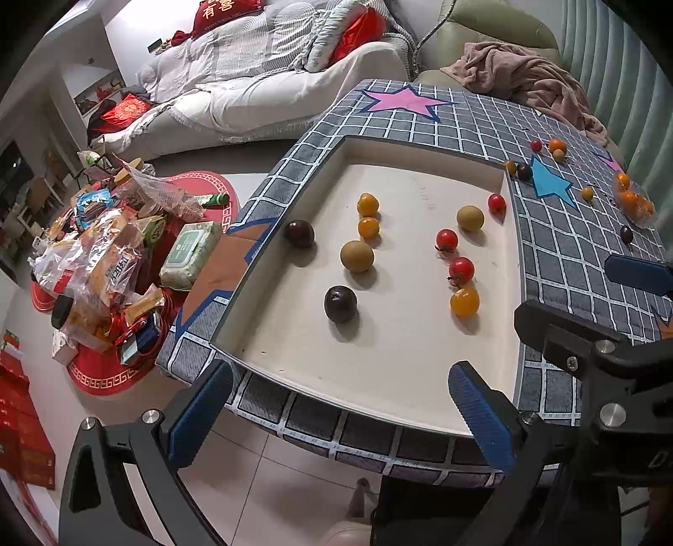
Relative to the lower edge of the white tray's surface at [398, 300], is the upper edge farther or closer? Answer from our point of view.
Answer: farther
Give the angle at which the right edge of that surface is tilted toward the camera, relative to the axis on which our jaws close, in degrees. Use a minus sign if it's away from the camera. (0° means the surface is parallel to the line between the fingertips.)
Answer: 7
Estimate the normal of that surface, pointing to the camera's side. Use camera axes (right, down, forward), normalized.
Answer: [-0.11, -0.55, -0.83]
